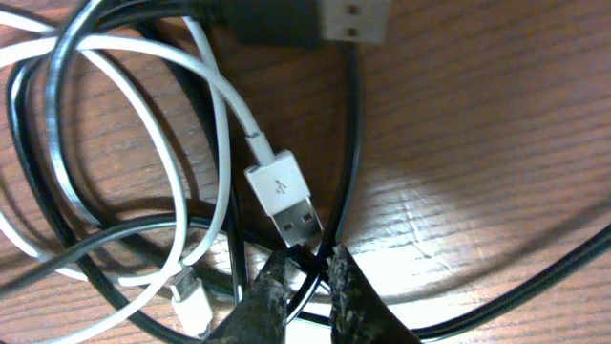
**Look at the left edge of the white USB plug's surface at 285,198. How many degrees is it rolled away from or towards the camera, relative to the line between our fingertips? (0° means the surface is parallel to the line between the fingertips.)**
towards by 3 deg

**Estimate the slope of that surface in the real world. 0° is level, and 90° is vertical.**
8 deg

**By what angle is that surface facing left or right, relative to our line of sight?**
0 deg

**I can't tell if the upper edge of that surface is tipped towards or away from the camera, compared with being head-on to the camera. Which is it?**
towards

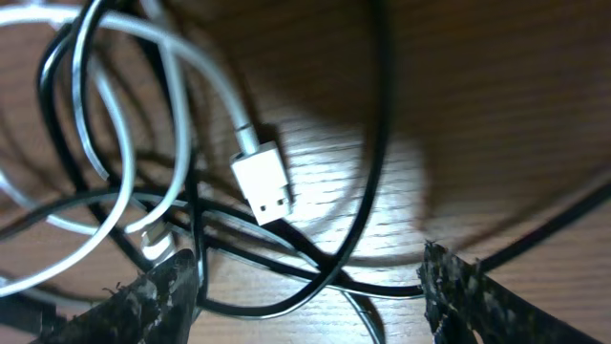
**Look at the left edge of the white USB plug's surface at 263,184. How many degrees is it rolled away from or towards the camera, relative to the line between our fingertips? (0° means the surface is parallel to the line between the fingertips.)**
towards by 1 deg

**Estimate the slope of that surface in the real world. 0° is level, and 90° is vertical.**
8 deg

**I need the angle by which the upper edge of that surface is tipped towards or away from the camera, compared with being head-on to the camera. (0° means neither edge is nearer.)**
towards by 27 deg

